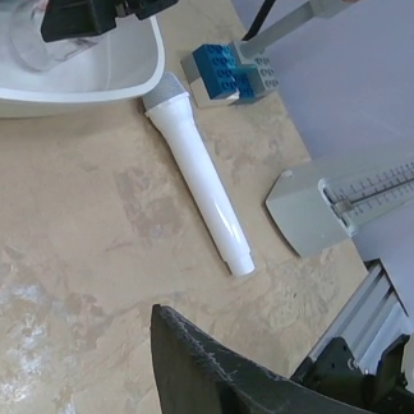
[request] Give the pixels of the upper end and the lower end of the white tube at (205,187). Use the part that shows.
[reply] (164,101) and (246,274)
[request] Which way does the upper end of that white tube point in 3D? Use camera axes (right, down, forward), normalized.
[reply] [-0.42, -0.90, -0.16]
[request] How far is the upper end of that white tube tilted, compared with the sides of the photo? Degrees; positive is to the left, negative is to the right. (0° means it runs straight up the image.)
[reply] 25
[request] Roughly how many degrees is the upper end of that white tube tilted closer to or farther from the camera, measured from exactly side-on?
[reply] closer by 7°
